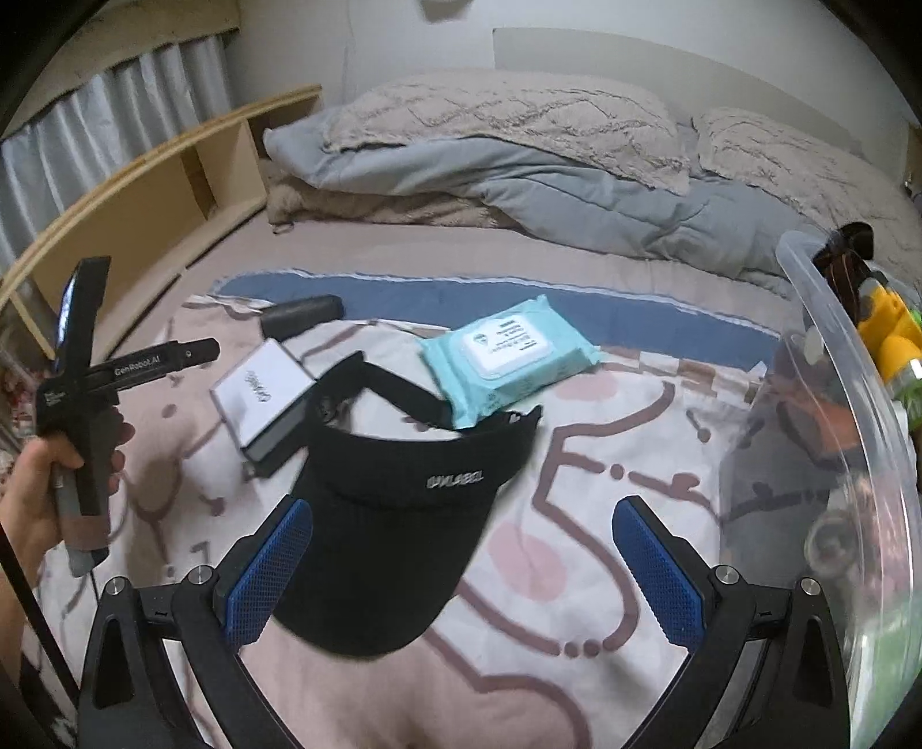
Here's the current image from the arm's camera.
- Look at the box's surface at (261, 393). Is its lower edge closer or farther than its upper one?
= Closer
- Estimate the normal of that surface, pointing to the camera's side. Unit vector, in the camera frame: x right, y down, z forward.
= x=-0.14, y=-0.64, z=-0.76
